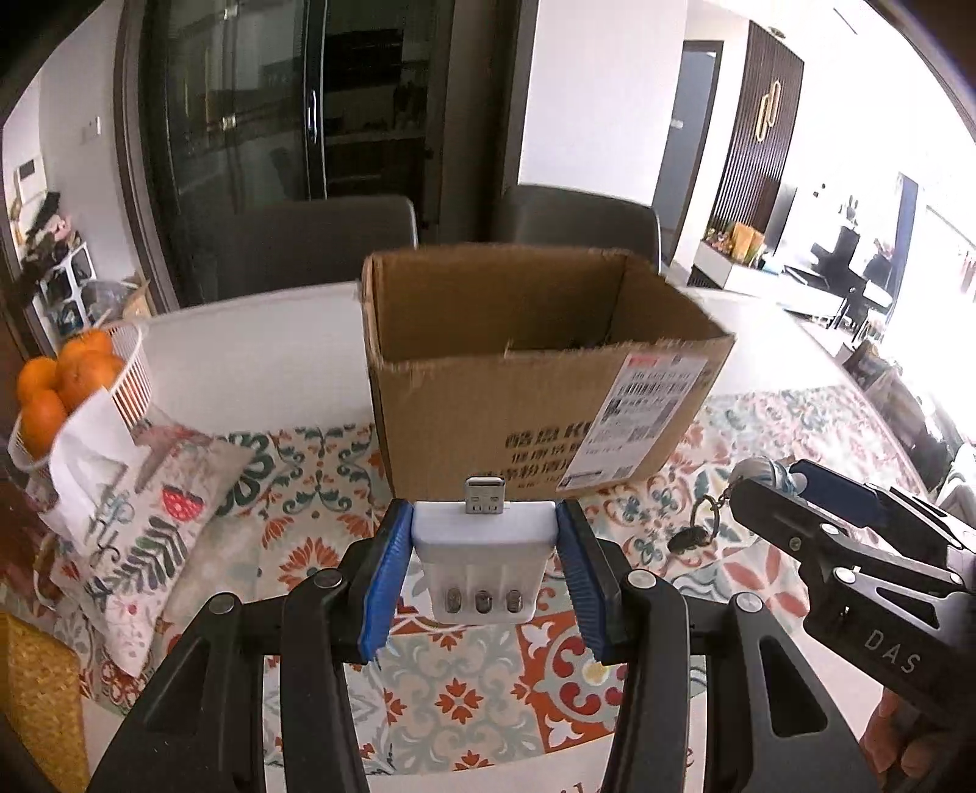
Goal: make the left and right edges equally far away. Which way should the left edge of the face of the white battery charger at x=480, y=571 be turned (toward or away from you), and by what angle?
turn it 2° away from me
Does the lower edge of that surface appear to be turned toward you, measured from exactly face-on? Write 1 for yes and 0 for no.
0
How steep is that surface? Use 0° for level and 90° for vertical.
76°
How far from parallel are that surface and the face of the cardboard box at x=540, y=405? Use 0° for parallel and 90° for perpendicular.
19°
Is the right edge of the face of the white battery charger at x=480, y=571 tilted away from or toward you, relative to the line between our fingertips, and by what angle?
1° away
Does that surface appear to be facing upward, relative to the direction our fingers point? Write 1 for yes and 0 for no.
0
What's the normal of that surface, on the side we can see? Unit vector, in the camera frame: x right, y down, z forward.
x=0.04, y=0.50, z=-0.87
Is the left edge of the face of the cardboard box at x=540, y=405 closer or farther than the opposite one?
closer
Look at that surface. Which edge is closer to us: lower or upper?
upper
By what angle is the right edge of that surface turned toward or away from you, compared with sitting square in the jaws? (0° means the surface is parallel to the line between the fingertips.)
15° away
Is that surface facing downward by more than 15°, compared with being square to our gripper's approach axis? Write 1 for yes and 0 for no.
1
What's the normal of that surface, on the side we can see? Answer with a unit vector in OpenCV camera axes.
x=0.26, y=0.67, z=-0.69
